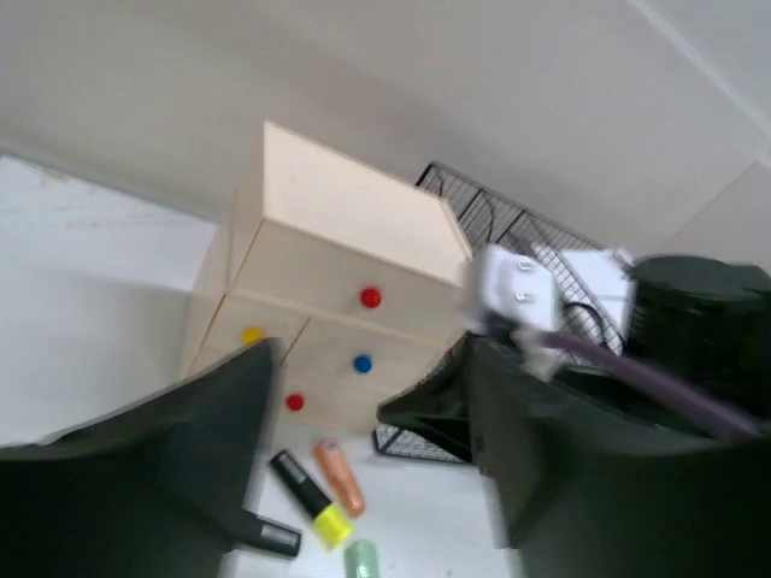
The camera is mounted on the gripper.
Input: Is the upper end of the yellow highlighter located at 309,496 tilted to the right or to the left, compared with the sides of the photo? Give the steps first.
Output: Ends: upper 276,454; lower 345,539
Result: left
